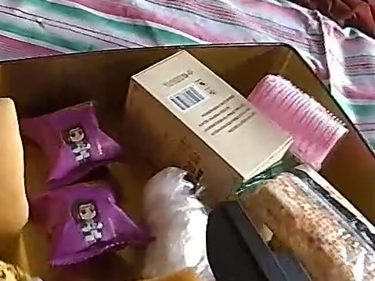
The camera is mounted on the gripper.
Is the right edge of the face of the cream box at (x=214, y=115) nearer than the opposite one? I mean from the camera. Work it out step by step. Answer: Normal (right, down, forward): [0.25, -0.65, -0.72]
Result: nope
